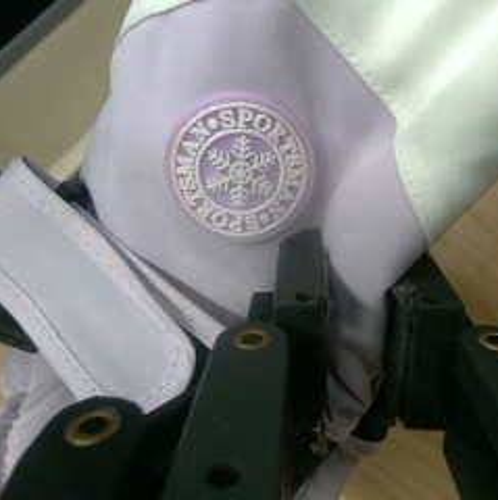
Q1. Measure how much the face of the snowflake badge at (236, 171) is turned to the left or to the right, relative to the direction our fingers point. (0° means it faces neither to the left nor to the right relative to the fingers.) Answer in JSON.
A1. {"direction": "right", "degrees": 2}

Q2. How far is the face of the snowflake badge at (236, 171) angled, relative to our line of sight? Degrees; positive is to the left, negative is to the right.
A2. 6

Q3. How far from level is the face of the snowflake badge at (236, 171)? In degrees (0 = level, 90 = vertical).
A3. 49°

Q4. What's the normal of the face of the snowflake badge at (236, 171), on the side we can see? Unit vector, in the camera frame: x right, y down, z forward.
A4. x=-0.07, y=0.25, z=-0.96

